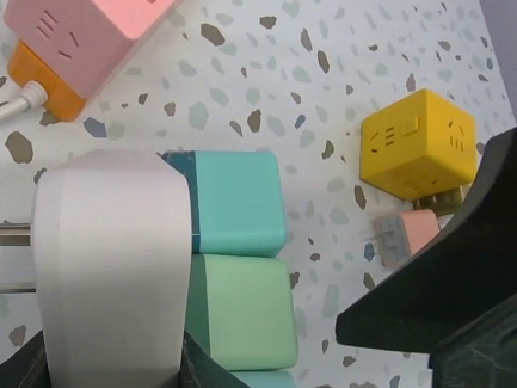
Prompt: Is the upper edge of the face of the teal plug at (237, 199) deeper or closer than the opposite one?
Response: deeper

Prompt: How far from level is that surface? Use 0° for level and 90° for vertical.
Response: 25 degrees

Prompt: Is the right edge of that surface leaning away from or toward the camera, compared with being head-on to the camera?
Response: away

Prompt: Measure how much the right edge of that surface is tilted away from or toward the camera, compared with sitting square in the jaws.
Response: 1 degree away

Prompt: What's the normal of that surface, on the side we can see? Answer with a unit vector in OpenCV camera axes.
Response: [0.25, -0.43, -0.87]

